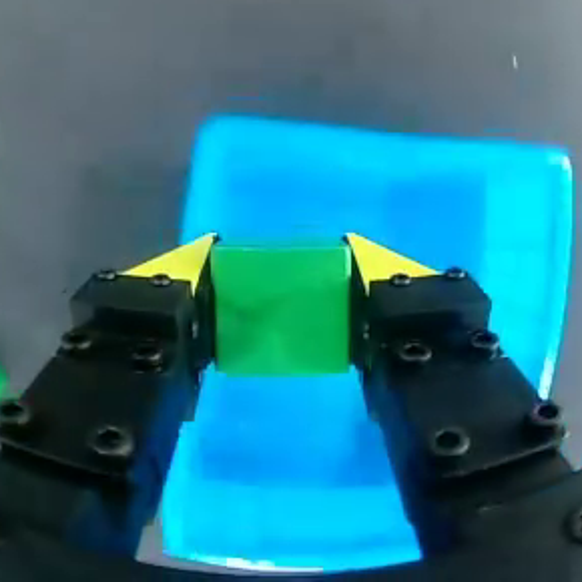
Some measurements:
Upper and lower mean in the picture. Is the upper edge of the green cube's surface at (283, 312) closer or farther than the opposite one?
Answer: Closer.
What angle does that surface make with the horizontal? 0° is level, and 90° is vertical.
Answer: 3 degrees.
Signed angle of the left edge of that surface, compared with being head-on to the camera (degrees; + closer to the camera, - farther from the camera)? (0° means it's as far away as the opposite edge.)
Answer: -1
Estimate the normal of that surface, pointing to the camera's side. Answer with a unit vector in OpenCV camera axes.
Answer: [0.00, 0.21, -0.98]
